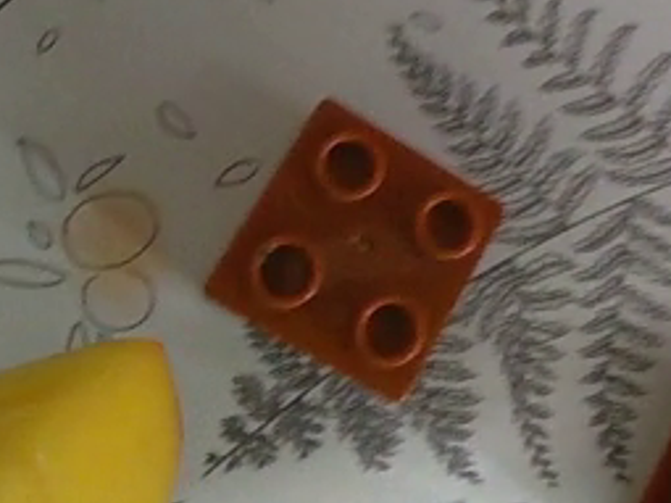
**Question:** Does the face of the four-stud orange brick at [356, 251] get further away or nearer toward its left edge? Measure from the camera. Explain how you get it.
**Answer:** Normal (right, down, forward): (0.14, -0.01, -0.99)
Result: Nearer.

